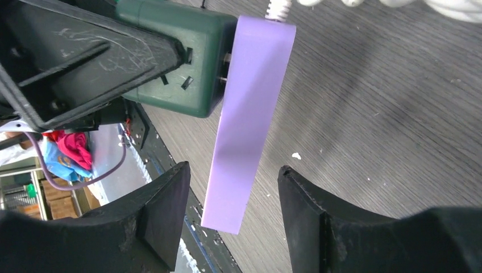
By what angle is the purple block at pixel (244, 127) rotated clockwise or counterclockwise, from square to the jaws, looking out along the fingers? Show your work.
Ends: upper (268, 19); lower (220, 230)
Axis, lower to upper (right, down, forward): x=0.20, y=-0.87, z=-0.44
Fingers: x=-0.01, y=-0.76, z=0.65
Result: 12° clockwise
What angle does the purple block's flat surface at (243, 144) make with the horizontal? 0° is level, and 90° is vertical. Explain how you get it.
Normal (right, down, forward): x=-0.08, y=0.45, z=-0.89
Up: x=-0.72, y=0.14, z=-0.68
Result: 43°
